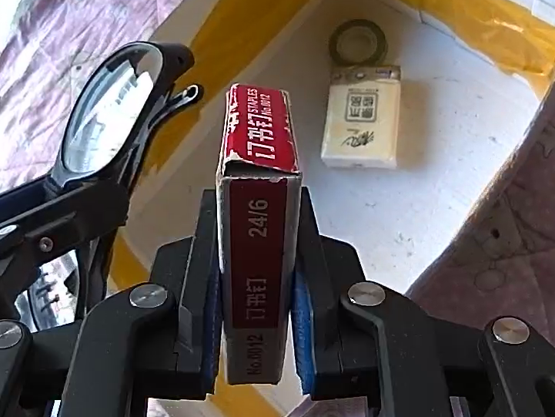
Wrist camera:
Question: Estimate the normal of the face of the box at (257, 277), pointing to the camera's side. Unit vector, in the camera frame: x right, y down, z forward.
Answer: (0.10, 0.61, -0.79)

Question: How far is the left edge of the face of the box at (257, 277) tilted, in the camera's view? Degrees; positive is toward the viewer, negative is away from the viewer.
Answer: 5

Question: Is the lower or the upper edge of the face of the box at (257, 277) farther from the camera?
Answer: Lower

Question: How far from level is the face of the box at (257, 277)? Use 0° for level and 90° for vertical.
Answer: 55 deg

